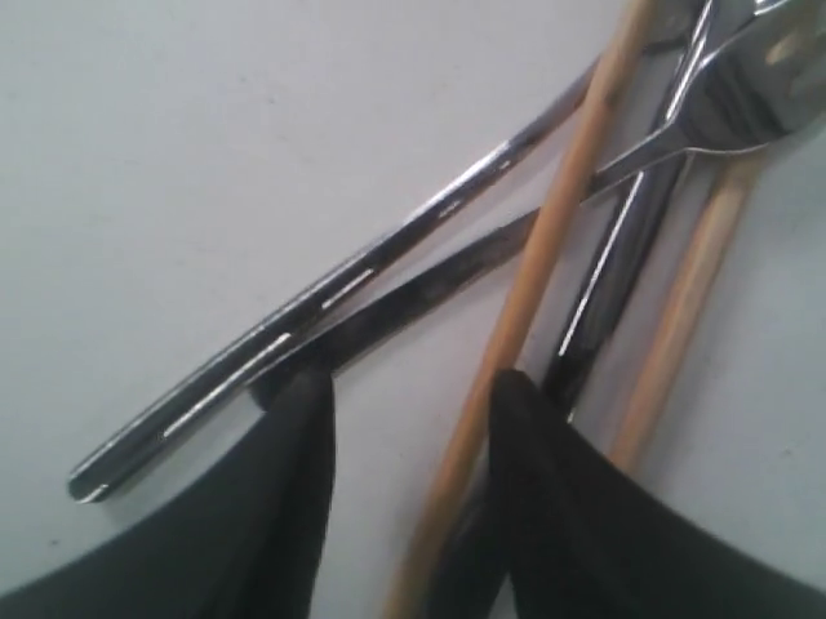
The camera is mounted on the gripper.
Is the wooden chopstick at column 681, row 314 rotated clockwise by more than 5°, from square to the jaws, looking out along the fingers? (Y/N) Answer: Y
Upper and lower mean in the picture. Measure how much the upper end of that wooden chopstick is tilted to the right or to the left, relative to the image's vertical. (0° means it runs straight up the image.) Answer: 21° right
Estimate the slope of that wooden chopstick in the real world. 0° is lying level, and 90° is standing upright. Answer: 1°
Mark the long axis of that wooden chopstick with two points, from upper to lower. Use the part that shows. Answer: column 746, row 151 and column 621, row 469
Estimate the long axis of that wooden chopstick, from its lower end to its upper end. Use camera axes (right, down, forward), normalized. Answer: (0.36, -0.93, -0.05)
